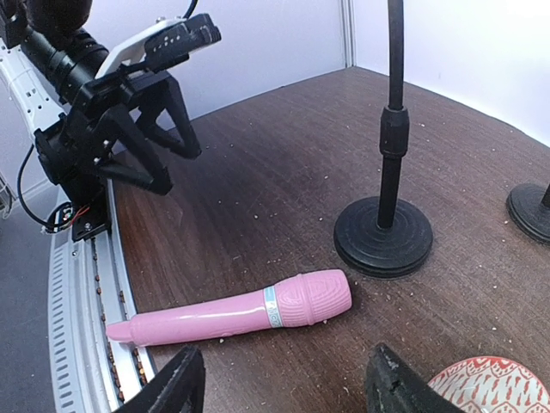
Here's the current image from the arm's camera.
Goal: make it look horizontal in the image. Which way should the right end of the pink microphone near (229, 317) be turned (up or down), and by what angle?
turn it 11 degrees down
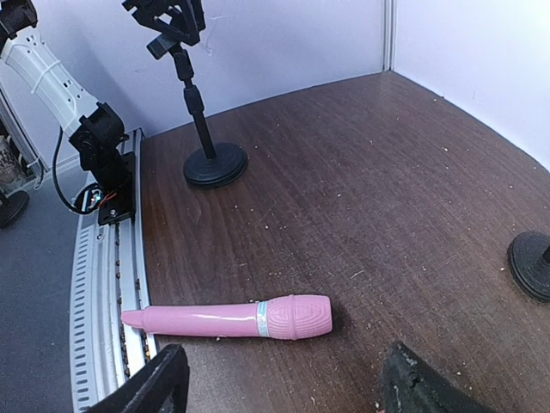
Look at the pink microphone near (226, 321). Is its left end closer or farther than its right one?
farther
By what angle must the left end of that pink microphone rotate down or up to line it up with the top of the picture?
turn it 1 degree up
